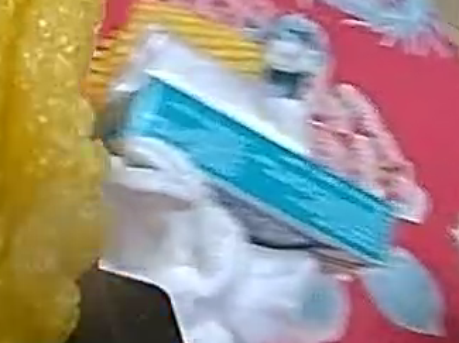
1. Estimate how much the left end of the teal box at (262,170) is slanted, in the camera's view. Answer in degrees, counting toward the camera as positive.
21
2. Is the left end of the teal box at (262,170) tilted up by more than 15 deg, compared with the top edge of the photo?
Yes.
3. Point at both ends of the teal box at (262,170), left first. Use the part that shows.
(133,91) and (389,249)
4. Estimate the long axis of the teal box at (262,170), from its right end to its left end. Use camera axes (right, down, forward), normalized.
[-0.81, -0.50, -0.31]
